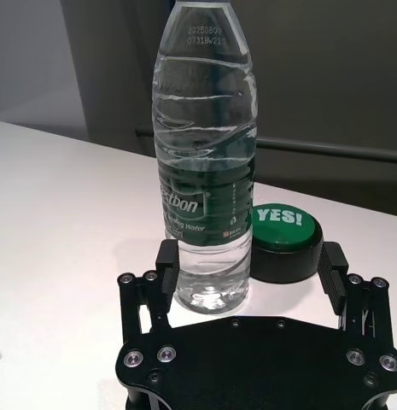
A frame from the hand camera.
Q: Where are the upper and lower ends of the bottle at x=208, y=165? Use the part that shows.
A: x=204, y=0 and x=212, y=313
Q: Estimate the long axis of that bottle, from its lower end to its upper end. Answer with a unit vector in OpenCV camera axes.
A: x=-0.04, y=-0.82, z=-0.57
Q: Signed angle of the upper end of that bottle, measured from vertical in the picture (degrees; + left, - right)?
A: 1
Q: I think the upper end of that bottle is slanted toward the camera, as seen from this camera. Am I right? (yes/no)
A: yes
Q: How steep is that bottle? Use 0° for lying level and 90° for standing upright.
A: 86 degrees
